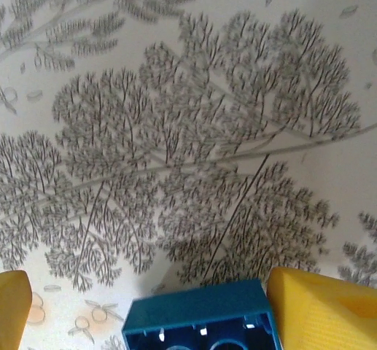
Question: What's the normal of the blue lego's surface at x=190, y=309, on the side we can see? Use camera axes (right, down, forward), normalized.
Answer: [-0.25, -0.97, -0.03]

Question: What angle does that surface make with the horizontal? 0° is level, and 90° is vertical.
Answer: 85 degrees

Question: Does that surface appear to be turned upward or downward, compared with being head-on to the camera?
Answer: up

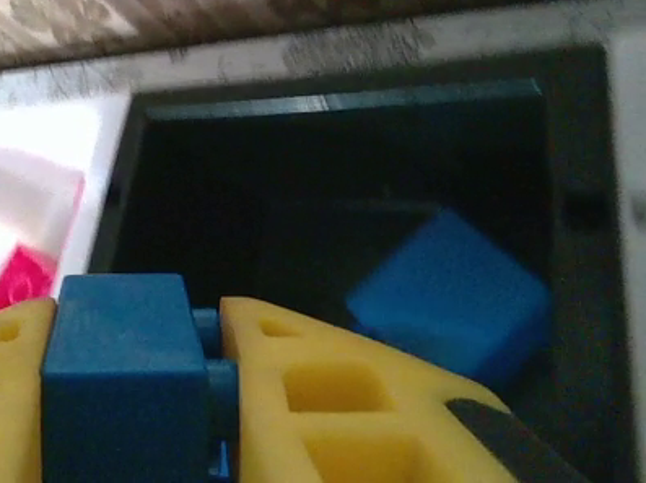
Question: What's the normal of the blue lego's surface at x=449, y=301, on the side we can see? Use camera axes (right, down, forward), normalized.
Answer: [-0.38, -0.24, -0.89]

